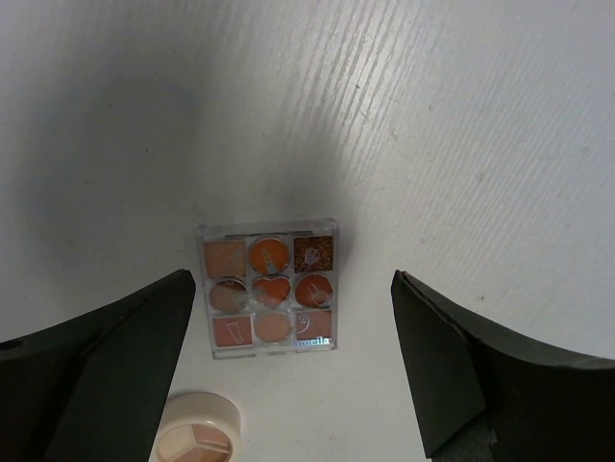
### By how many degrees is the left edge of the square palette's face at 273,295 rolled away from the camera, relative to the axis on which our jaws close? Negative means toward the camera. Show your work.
Normal (right, down, forward): x=0.07, y=0.37, z=-0.93
Line between the fingertips: x=1.00, y=0.01, z=0.00
Result: -4

